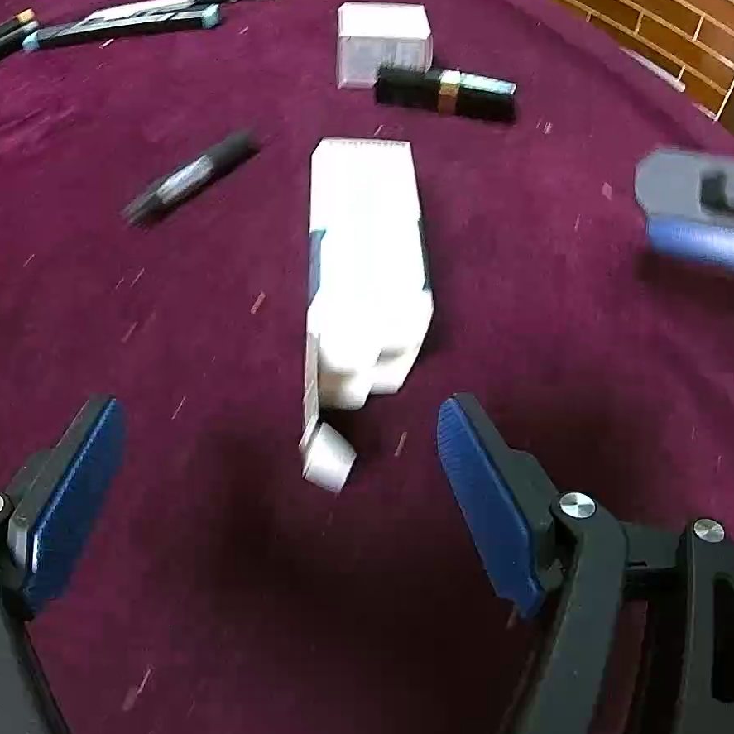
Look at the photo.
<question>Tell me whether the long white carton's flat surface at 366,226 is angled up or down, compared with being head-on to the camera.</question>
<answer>up</answer>
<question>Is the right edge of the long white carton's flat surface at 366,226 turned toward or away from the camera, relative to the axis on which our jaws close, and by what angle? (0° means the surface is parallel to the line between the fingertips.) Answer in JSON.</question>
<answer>{"direction": "toward", "degrees": 6}</answer>
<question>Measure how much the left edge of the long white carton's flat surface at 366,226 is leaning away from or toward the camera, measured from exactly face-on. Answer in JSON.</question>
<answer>{"direction": "toward", "degrees": 4}</answer>
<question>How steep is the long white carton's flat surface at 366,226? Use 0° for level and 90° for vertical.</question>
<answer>1°</answer>
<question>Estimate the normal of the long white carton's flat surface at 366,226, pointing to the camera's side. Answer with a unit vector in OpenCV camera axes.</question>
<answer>[0.06, -0.41, -0.91]</answer>
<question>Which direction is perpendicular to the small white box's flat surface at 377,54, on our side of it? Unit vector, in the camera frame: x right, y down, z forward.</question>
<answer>[-0.02, 0.90, -0.43]</answer>
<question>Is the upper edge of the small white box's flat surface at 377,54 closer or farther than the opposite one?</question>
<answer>closer</answer>
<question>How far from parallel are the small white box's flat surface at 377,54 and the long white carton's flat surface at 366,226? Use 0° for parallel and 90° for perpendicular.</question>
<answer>89°</answer>
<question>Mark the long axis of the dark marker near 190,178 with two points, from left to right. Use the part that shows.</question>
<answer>128,220 and 253,137</answer>
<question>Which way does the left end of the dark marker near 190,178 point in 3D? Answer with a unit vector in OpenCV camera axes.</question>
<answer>[-0.67, 0.65, -0.36]</answer>
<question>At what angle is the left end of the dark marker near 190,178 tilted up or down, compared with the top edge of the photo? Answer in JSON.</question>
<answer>{"direction": "down", "degrees": 34}</answer>
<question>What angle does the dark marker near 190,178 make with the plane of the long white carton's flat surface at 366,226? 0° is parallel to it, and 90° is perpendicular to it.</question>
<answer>1°</answer>
